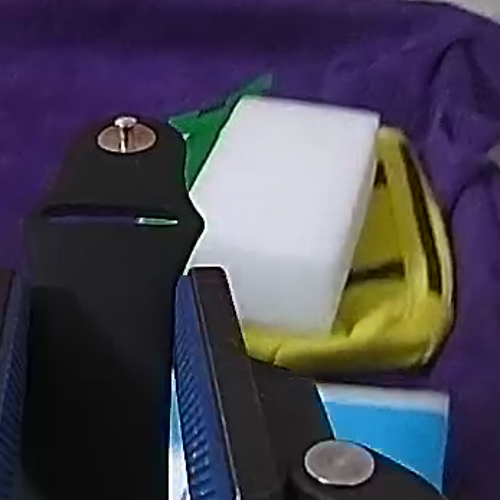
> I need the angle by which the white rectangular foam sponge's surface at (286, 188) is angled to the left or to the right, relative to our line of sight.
1 degree left.
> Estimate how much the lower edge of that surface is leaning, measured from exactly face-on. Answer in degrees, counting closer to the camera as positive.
51
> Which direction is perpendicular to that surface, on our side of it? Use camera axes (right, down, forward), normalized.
(-0.03, -0.73, -0.68)
